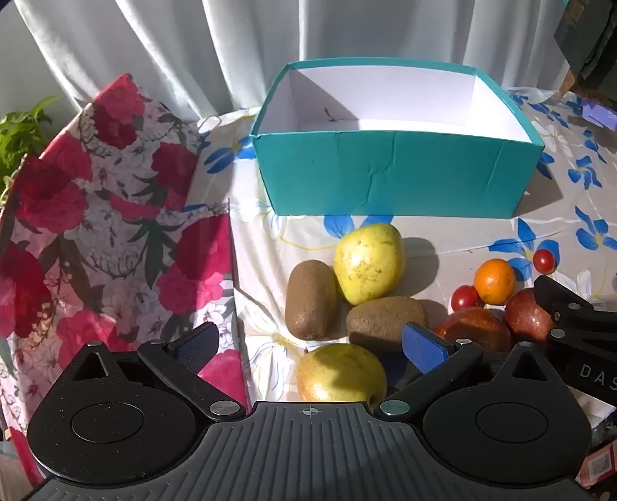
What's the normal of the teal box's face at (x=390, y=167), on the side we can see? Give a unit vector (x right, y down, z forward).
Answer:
(-0.10, 0.83, -0.54)
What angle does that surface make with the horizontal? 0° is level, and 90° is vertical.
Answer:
90°
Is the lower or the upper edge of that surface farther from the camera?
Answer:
lower
